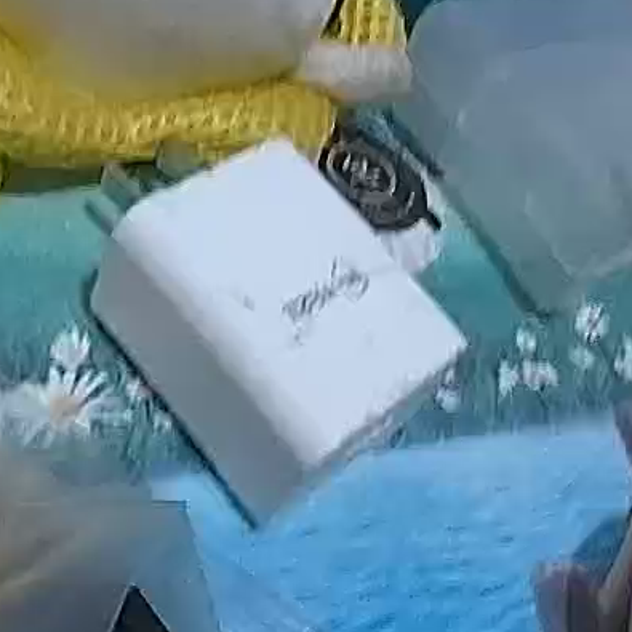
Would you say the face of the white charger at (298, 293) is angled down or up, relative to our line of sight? up
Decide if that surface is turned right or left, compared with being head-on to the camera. right
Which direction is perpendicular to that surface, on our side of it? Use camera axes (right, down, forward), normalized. x=0.37, y=-0.56, z=-0.74
